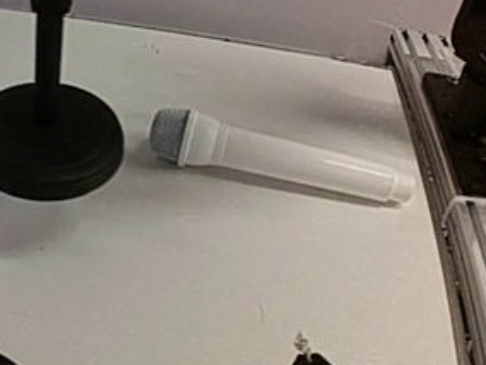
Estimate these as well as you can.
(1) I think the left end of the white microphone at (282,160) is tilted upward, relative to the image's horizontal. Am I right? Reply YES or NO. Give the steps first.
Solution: Ends: left (151,129); right (414,191)
Result: YES
